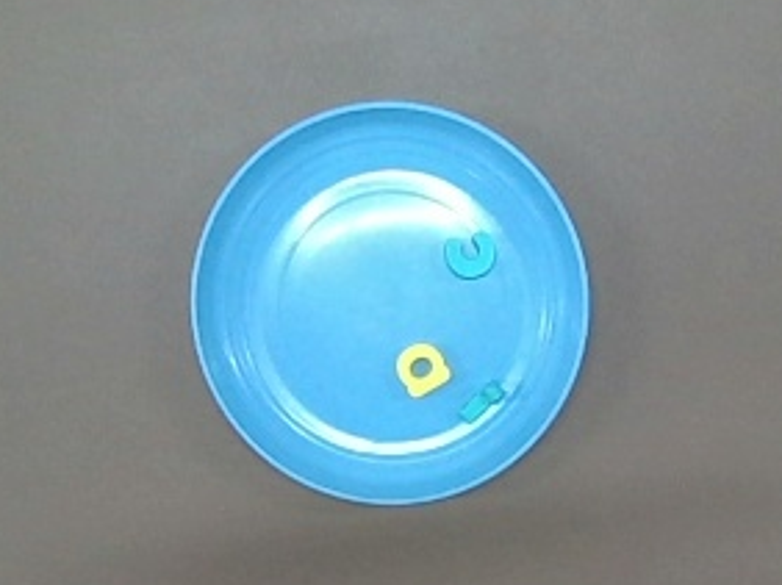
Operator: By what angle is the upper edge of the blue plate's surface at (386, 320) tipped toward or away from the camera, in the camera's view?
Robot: 3° toward
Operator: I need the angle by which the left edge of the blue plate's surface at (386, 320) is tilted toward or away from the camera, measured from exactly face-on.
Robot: 2° away
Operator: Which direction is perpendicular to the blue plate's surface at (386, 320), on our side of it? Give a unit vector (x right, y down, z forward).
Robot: [-0.03, 0.02, -1.00]
